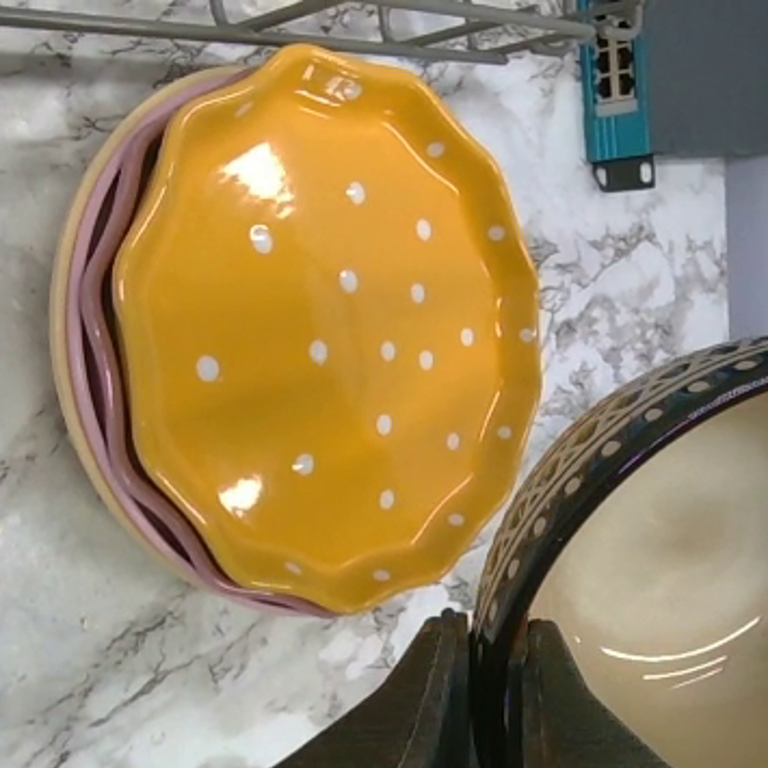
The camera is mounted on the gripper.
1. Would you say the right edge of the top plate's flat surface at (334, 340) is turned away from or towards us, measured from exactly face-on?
away
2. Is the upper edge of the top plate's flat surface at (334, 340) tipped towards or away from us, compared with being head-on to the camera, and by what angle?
0°
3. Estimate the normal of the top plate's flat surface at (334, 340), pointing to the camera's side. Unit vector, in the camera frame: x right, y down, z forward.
[0.68, 0.03, -0.73]
